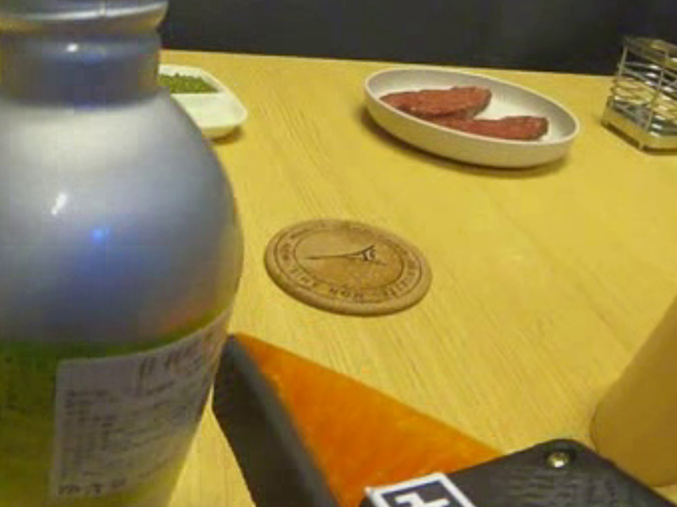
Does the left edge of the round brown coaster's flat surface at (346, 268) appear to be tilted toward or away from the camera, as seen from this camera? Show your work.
Normal (right, down, forward): x=0.17, y=-0.83, z=-0.54
Result: Toward the camera

